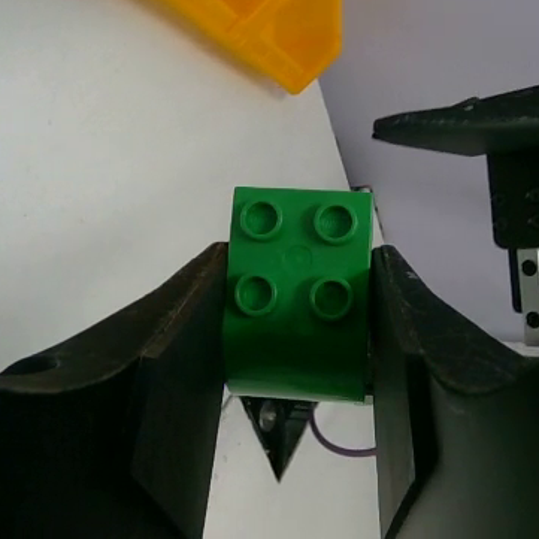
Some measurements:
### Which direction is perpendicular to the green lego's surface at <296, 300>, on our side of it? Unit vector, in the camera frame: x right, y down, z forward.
[-0.13, -0.13, -0.98]

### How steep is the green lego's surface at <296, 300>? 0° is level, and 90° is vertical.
66 deg

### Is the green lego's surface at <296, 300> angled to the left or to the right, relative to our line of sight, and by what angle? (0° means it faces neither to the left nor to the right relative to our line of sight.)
to the left by 5 deg

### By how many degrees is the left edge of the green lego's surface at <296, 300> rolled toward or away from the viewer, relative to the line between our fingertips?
away from the viewer by 3 deg

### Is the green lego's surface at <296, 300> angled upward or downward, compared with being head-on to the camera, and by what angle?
upward by 4 deg

